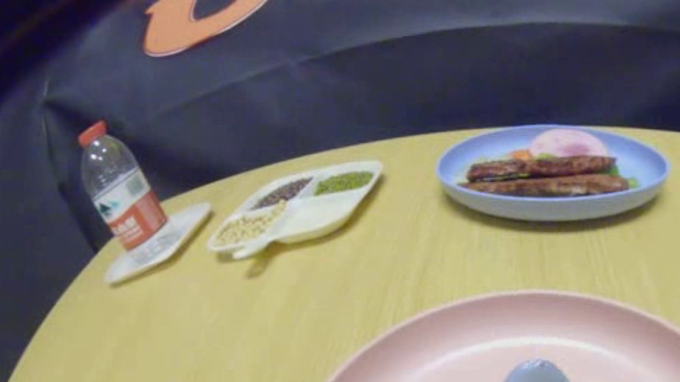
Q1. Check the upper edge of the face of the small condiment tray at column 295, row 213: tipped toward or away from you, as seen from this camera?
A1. away

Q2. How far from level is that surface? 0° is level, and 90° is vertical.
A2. 3°

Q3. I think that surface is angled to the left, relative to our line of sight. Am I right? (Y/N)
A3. Y

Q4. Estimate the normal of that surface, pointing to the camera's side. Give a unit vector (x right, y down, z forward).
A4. [-0.26, -0.88, -0.40]

